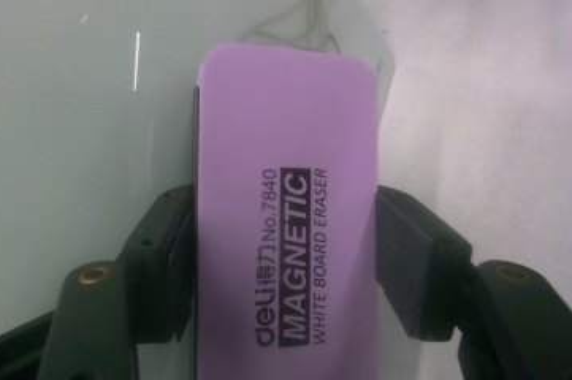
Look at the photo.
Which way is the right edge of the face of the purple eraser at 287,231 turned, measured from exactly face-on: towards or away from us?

Away from us

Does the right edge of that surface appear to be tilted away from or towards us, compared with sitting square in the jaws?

Away from us

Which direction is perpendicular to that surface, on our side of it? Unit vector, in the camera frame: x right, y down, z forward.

x=0.32, y=-0.08, z=-0.94

